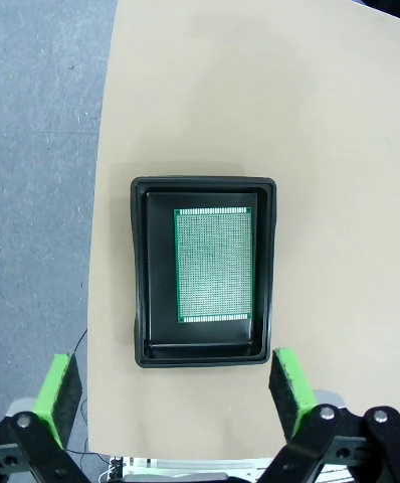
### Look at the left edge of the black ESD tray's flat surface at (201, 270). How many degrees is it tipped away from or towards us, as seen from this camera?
5 degrees towards

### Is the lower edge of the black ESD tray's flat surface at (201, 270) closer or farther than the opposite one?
Farther

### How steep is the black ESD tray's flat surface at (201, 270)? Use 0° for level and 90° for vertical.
1 degree

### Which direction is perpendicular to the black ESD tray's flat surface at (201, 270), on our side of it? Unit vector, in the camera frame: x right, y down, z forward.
[0.09, 0.13, -0.99]

